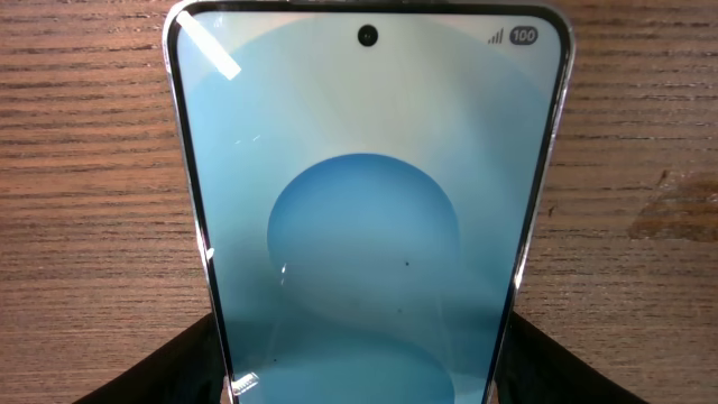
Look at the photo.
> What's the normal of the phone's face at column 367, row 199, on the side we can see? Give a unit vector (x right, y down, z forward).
[0.02, 0.36, -0.93]
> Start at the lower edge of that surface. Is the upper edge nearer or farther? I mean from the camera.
nearer
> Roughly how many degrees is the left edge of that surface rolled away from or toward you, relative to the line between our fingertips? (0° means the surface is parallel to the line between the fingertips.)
toward by 1 degree
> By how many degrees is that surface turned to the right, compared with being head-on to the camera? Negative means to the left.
2
